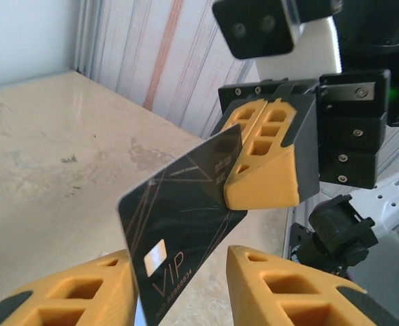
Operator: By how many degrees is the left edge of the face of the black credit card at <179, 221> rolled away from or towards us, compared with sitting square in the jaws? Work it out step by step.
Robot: Normal (right, down, forward): (0.86, 0.11, -0.50)
Line between the fingertips: (1.00, 0.01, 0.07)
Result: towards us by 55°
